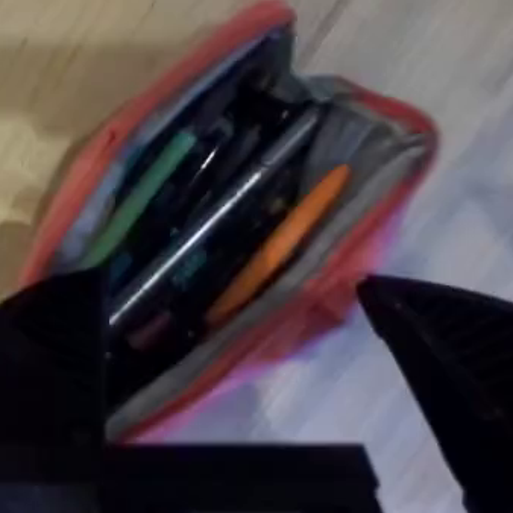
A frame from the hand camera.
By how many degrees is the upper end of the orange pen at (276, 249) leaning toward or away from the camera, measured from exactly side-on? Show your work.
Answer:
Ends: upper (348, 167); lower (209, 325)
Axis, lower to upper (right, down, forward): (0.64, -0.76, -0.03)
Result: 0°.
